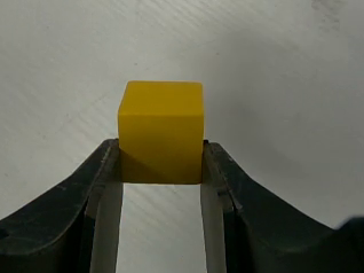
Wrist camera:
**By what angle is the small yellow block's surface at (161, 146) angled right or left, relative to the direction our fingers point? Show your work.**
Normal (right, down, forward): [-0.06, 0.41, -0.91]
Fingers: [-0.02, -0.82, 0.57]
Result: 6 degrees left

